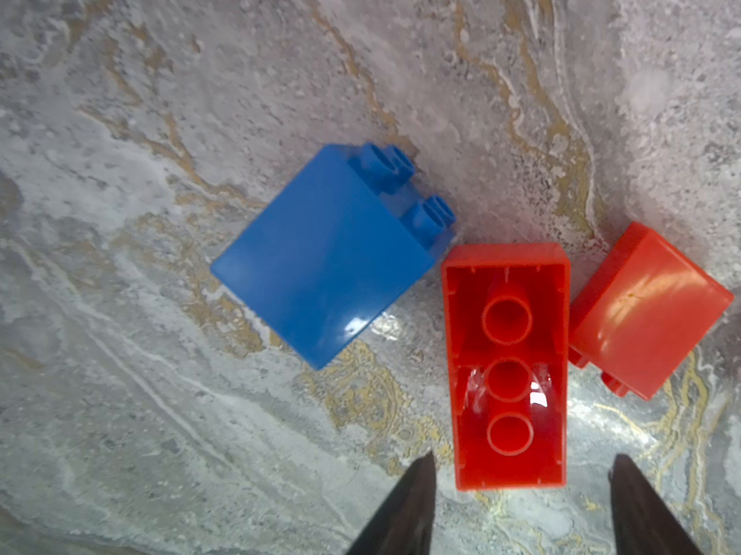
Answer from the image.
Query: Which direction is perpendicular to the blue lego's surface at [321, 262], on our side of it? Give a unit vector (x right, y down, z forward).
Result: (-0.33, 0.31, -0.89)
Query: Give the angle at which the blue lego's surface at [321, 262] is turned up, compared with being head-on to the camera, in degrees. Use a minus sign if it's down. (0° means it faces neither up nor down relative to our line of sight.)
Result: -18
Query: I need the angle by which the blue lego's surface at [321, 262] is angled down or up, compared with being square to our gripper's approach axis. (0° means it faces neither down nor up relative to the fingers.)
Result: up by 10°
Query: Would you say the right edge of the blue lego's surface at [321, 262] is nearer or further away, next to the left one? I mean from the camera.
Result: nearer
